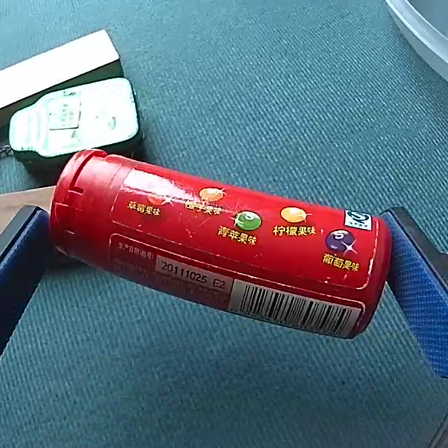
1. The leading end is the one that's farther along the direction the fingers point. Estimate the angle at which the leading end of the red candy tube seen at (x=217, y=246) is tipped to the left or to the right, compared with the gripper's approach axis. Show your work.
Ends: left (x=54, y=190); right (x=384, y=285)
Axis, right to left (right, down, forward): x=-0.96, y=-0.27, z=0.11
Fingers: x=-0.04, y=-0.55, z=0.83
Result: 74° to the left
